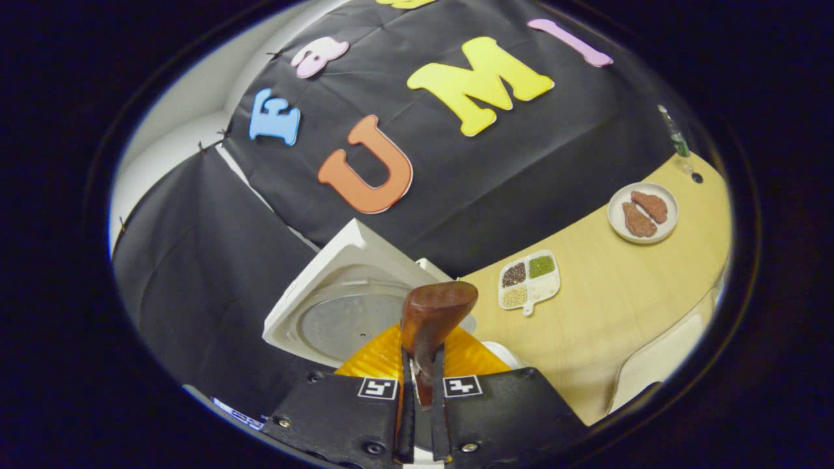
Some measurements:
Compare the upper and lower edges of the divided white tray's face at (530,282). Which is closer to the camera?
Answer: Lower
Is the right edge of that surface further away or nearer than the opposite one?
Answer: Nearer
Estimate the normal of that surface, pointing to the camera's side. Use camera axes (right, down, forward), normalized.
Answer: x=-0.69, y=-0.67, z=-0.27
